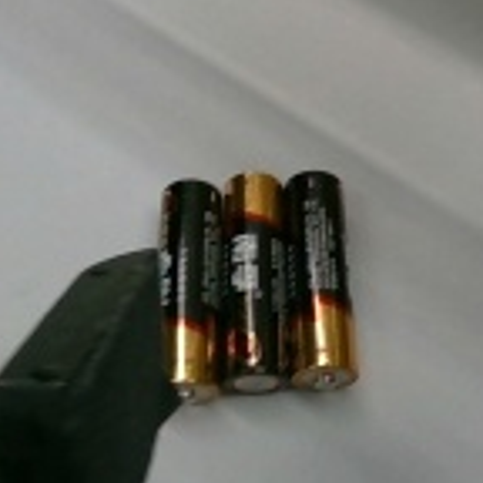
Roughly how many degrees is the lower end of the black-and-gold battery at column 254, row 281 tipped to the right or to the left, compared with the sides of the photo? 1° to the right
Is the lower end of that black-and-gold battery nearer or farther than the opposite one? nearer
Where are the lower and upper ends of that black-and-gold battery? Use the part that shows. column 256, row 391 and column 251, row 172
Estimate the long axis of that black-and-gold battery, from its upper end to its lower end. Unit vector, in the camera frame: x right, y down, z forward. (0.01, 0.87, -0.49)
